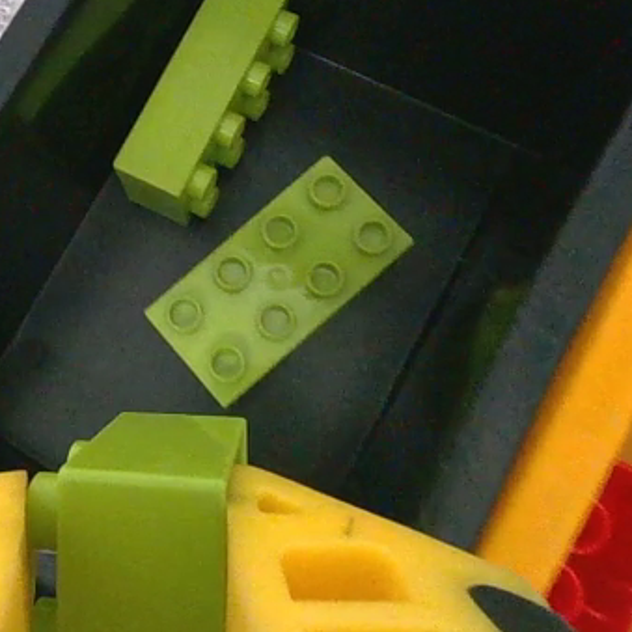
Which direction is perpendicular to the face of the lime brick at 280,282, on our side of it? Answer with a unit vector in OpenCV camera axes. (0.09, -0.12, -0.99)
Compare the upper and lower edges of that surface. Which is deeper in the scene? The upper edge.
